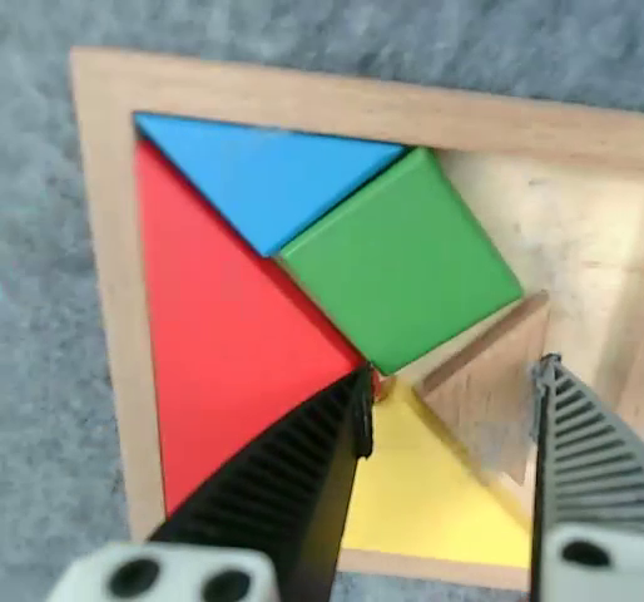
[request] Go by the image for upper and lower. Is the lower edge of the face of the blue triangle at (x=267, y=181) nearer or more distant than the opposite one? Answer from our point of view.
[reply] more distant
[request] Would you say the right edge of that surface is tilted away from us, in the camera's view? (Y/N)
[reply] N
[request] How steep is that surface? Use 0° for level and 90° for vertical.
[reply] 2 degrees
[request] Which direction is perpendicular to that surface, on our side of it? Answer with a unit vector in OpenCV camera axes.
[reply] (-0.18, 0.40, -0.90)
